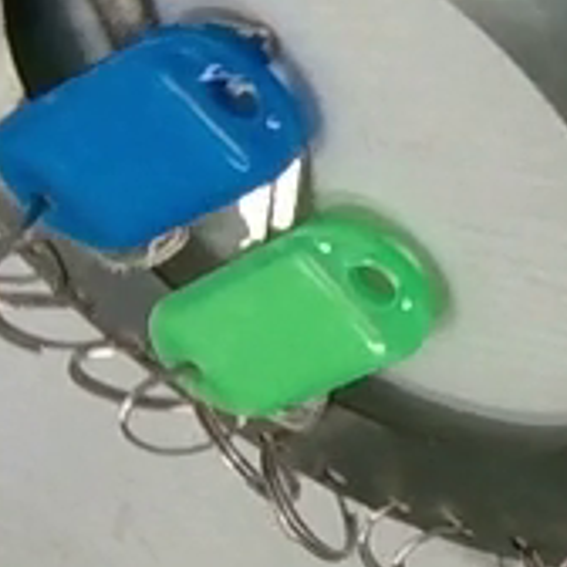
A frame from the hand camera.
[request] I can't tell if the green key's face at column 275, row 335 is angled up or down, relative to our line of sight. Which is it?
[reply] Down.
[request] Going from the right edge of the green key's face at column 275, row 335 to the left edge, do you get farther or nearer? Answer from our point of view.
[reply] Farther.
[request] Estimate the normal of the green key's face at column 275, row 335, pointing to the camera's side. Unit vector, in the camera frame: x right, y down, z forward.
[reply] (-0.56, 0.62, -0.56)
